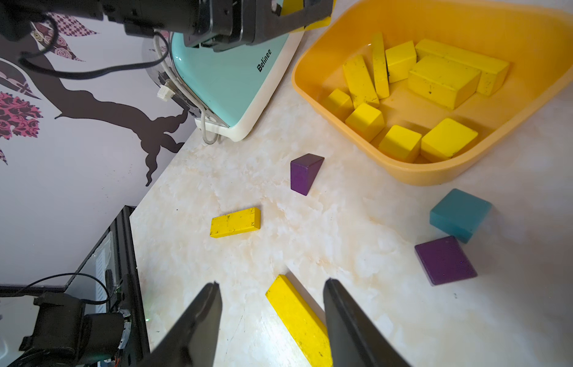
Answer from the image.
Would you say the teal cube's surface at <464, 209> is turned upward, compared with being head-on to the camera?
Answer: yes
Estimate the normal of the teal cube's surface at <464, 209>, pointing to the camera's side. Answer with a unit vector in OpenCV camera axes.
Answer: x=0.06, y=-0.82, z=-0.57
